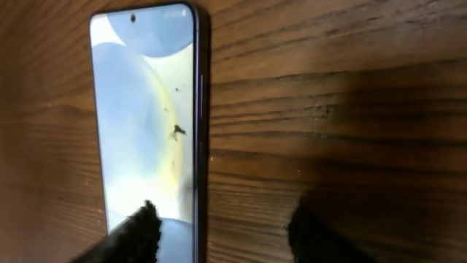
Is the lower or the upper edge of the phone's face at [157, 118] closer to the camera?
upper

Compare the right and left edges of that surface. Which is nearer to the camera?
right

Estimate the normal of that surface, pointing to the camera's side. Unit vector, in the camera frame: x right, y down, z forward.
(-0.48, 0.19, -0.86)

